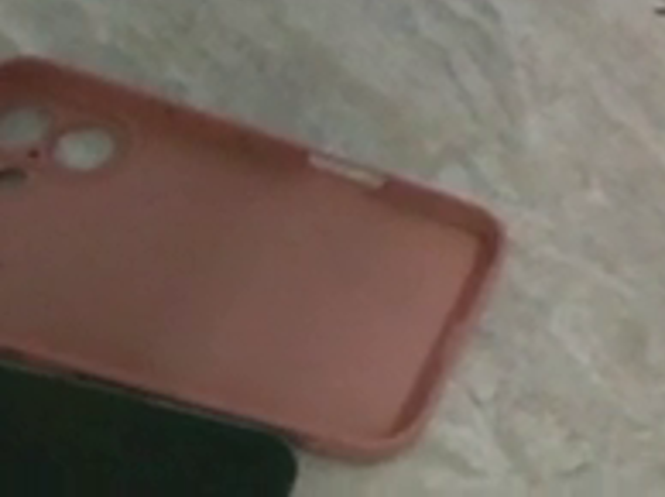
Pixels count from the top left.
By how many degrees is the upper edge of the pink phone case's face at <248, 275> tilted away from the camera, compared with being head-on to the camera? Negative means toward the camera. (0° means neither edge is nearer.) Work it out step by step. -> Normal (right, down, forward): (0.13, -0.52, -0.84)
Result: 31
